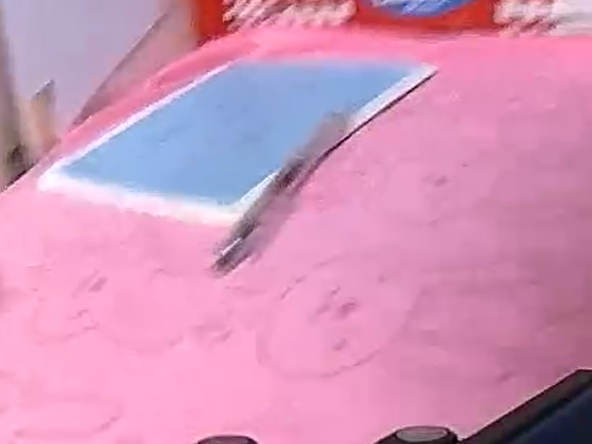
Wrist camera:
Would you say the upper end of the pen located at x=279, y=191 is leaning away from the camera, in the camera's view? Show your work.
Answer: Ends: upper x=347, y=114; lower x=215, y=270
Axis, lower to upper (right, down, forward): [0.42, -0.50, 0.76]
Result: yes
